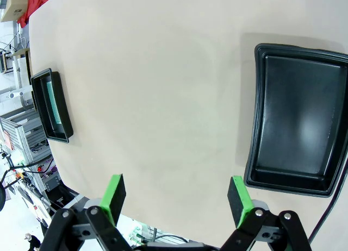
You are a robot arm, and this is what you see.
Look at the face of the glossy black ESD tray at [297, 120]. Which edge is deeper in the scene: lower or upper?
Lower
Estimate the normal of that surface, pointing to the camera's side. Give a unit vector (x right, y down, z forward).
x=-0.44, y=0.35, z=-0.83
